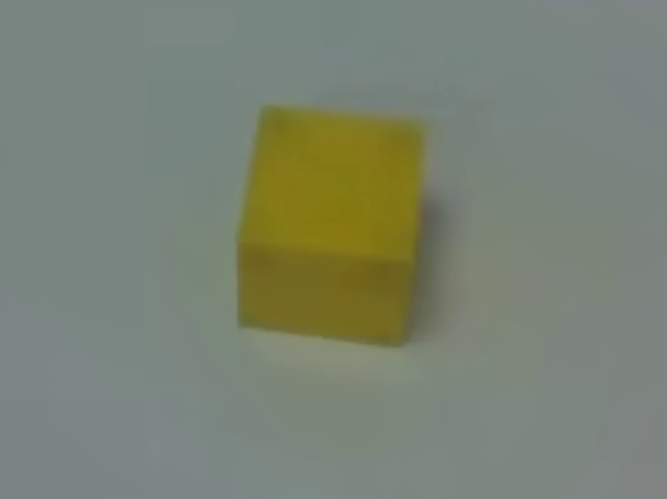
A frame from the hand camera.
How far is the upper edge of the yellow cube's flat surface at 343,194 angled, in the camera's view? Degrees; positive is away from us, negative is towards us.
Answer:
37
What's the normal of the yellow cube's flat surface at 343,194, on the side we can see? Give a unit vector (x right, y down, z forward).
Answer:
[0.06, -0.57, -0.82]
